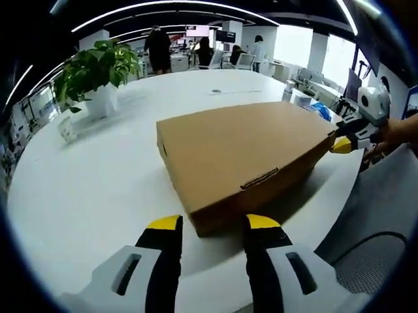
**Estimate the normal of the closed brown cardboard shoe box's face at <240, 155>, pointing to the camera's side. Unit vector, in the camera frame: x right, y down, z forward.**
(-0.01, -0.73, -0.69)

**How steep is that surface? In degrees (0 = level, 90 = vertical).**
3 degrees.

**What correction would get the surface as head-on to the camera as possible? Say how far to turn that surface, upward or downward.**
Turn it 48 degrees down.

